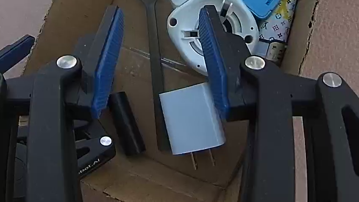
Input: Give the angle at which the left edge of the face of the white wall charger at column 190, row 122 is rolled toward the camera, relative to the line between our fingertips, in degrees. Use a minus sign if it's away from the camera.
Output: -18
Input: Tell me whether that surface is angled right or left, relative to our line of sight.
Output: left
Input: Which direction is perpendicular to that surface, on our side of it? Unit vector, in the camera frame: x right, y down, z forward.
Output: [-0.23, 0.02, -0.97]
